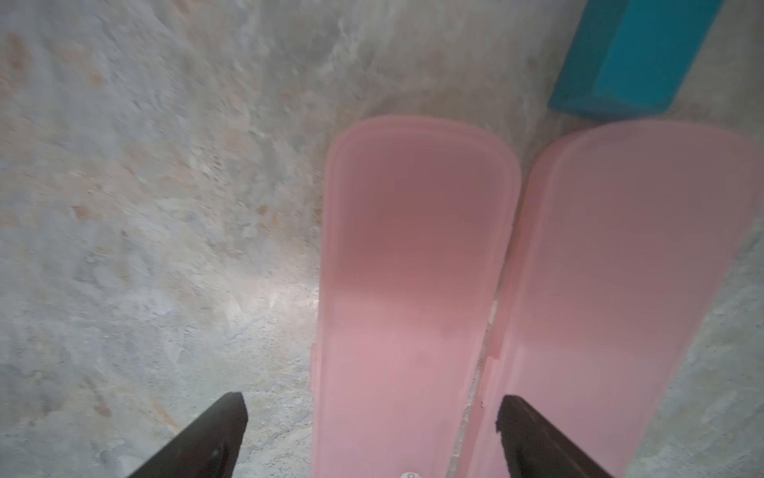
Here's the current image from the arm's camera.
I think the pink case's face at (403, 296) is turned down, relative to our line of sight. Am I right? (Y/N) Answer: Y
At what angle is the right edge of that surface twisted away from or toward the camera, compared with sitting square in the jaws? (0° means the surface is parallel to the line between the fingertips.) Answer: toward the camera by 3 degrees
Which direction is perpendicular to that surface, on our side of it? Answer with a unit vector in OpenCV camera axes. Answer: [-0.02, 0.24, -0.97]
